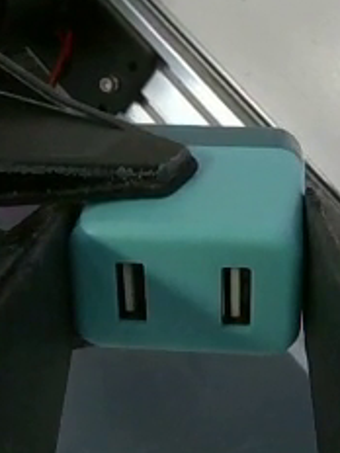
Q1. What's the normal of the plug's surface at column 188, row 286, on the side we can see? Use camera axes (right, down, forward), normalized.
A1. (-0.13, 0.47, -0.87)

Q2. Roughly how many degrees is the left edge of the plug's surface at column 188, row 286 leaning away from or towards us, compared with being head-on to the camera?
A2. Away by 7°.

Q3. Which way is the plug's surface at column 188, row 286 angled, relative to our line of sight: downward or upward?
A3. Down.

